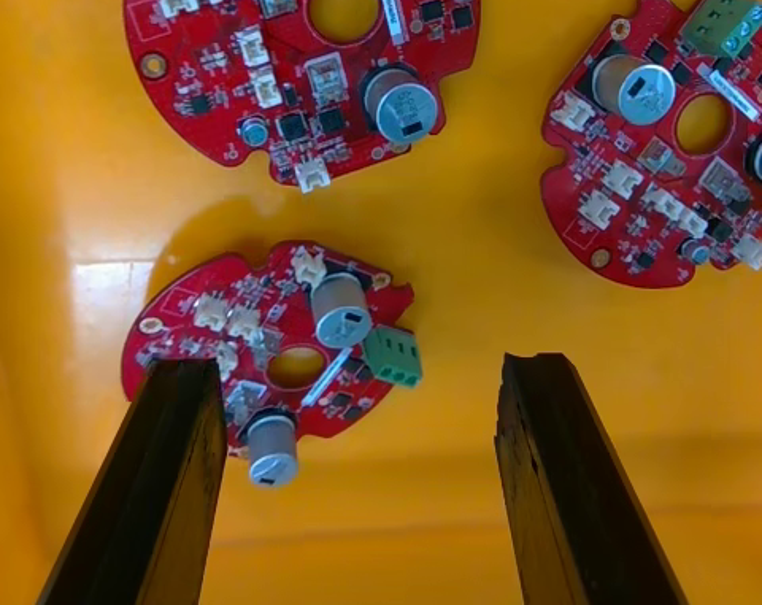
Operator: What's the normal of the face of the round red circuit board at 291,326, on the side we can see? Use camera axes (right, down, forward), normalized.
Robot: x=0.20, y=0.69, z=-0.70
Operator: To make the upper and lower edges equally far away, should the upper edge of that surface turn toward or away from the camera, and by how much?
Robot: turn it away from the camera by 46°
